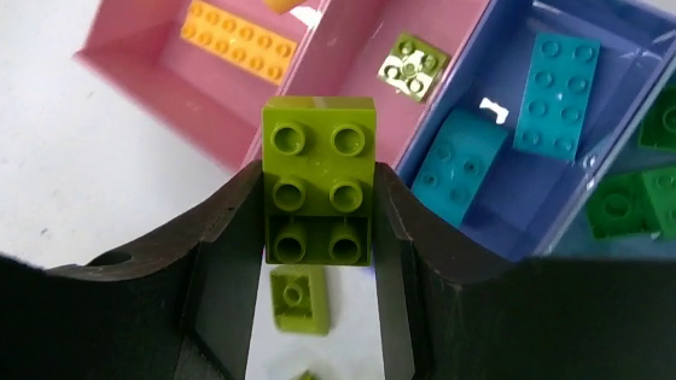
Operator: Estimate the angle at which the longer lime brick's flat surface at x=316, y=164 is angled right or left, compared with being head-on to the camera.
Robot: 4° left
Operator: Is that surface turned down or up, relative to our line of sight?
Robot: Down
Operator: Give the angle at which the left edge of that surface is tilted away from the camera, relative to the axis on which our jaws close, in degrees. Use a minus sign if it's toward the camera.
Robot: 1
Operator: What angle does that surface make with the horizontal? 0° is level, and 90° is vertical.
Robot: 22°
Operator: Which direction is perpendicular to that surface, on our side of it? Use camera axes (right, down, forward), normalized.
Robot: (-0.03, 0.28, -0.96)
